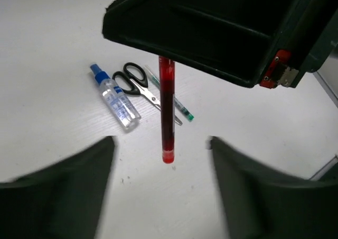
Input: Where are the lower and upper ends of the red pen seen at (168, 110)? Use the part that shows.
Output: (168, 163) and (167, 56)
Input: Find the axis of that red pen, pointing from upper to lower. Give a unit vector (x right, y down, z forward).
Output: x=0.01, y=0.80, z=0.59
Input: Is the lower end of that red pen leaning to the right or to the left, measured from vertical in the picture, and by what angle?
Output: Right by 1°
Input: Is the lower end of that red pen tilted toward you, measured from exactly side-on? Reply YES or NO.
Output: NO
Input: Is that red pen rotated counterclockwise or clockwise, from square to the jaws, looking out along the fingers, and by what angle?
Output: 0°
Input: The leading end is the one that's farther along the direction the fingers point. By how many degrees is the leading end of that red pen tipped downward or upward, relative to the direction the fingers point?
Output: Up by 75°
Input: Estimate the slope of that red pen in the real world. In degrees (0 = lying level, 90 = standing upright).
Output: 53°
